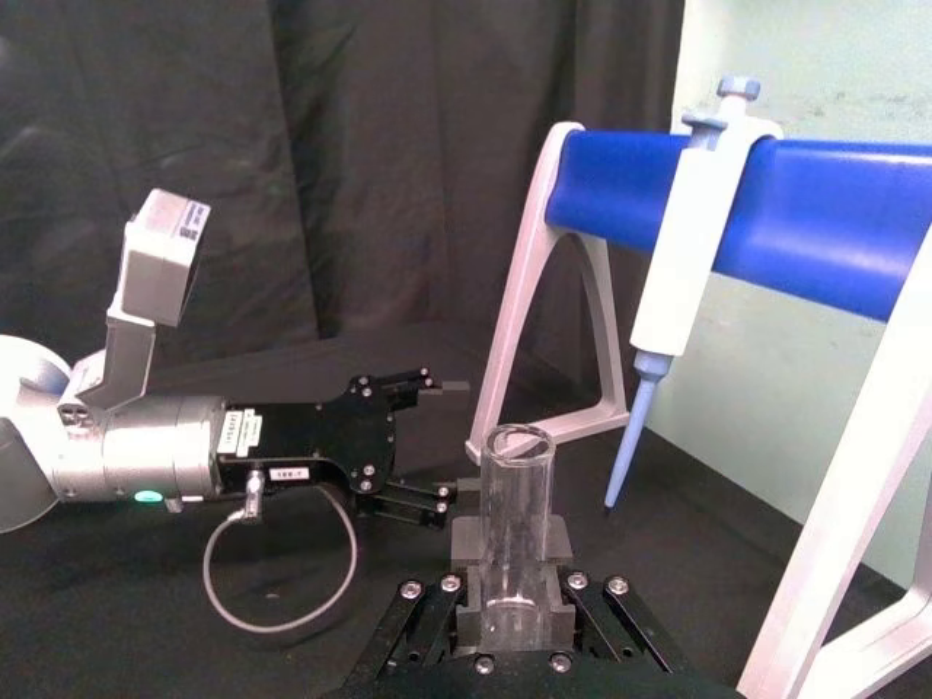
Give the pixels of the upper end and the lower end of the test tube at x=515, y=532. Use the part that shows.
x=517, y=424 and x=514, y=652
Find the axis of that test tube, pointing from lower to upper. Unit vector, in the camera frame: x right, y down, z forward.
(-0.01, -0.98, -0.20)
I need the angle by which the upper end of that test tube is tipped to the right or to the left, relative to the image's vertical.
1° right
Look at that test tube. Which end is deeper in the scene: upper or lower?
lower
